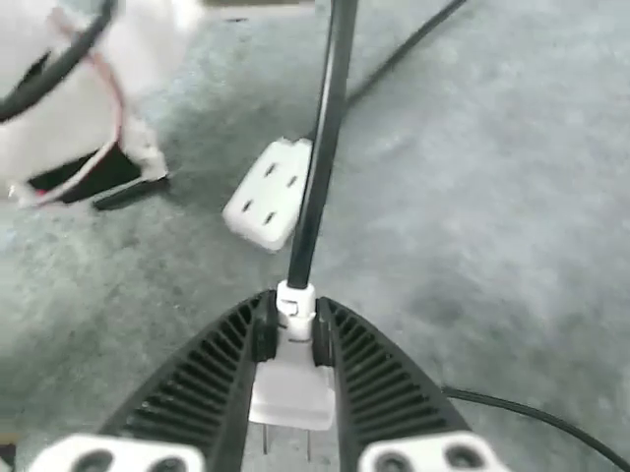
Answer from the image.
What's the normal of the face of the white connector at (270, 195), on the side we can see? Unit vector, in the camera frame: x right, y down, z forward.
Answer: (0.03, -0.32, -0.95)
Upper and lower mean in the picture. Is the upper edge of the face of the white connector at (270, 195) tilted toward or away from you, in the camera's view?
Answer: Away.
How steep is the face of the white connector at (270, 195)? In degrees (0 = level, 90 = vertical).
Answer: 7°.
